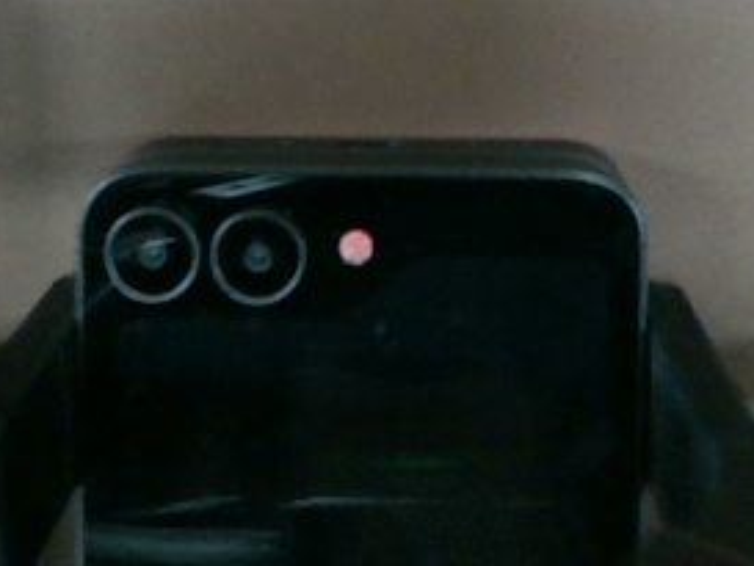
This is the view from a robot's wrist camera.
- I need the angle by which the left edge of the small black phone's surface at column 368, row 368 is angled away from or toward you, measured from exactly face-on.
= 4 degrees away from me
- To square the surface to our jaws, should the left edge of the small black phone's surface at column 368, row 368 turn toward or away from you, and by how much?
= 0 degrees
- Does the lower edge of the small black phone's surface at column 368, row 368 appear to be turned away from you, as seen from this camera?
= Yes
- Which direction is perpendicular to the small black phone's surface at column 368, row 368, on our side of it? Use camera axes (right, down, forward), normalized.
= x=-0.06, y=0.34, z=-0.94
